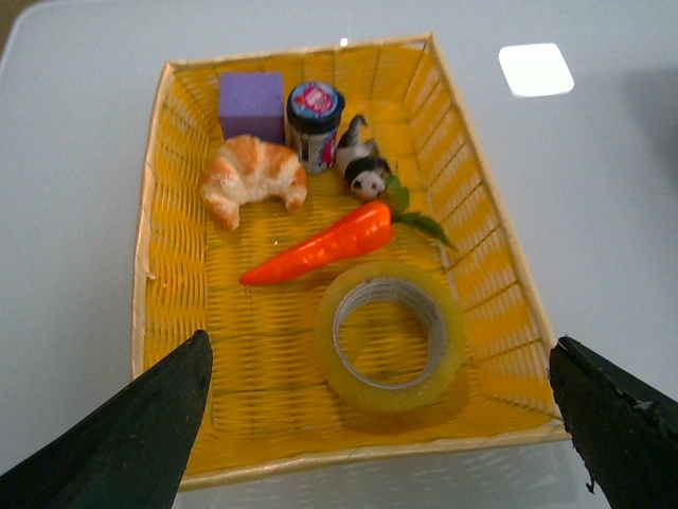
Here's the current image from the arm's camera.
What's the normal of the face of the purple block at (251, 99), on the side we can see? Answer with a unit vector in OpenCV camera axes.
[0.08, -0.48, -0.87]

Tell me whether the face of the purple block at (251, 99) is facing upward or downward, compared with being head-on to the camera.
up

